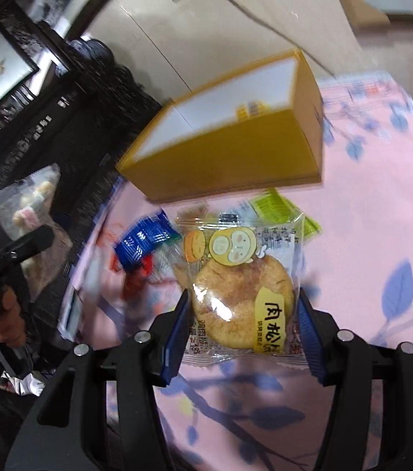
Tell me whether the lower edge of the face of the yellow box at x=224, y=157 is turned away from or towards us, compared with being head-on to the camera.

away

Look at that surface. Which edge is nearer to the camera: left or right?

right

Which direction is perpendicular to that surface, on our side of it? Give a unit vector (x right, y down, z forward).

[-0.30, 0.88, -0.36]

